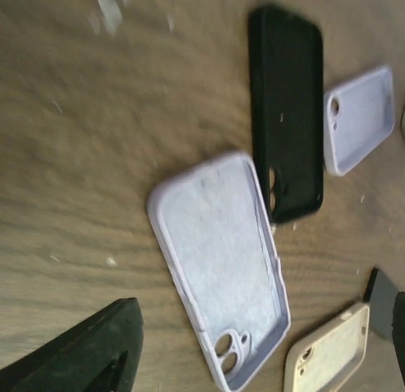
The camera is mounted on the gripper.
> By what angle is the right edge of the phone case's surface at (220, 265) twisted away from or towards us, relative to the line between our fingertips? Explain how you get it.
Normal (right, down, forward): (0.63, 0.10, -0.77)
Line between the fingertips: (0.98, -0.01, -0.20)
Result: away from us by 50°
